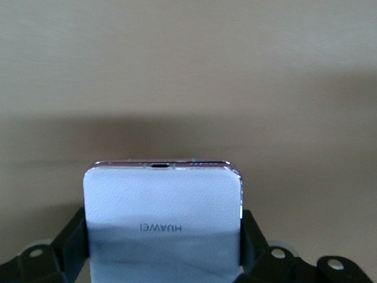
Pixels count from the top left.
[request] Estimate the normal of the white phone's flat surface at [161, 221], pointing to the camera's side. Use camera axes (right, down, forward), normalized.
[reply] x=-0.02, y=0.19, z=-0.98
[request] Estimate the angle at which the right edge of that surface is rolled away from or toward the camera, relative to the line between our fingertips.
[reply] toward by 2 deg
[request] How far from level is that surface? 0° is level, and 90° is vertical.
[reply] 20 deg
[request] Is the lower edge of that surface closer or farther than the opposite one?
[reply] farther
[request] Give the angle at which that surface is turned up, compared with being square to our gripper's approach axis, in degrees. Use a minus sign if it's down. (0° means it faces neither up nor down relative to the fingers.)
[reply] 0
